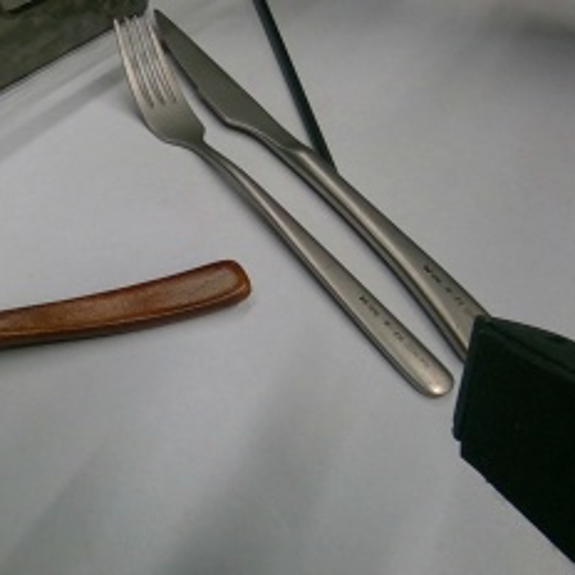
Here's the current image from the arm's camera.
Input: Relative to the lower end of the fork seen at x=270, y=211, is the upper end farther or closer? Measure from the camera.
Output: Farther.
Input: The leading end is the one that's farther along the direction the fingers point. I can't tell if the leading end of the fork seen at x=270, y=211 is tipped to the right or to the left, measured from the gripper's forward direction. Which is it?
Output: Left.
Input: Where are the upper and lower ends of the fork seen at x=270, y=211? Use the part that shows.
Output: x=99, y=38 and x=445, y=392
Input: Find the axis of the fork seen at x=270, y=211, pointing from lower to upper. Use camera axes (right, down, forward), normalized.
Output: (-0.62, -0.71, 0.34)
